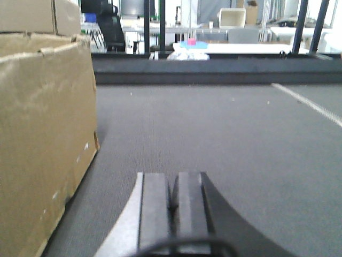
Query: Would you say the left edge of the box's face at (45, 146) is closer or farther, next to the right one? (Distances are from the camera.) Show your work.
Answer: Normal (right, down, forward): (1.00, 0.03, 0.02)
Result: Closer
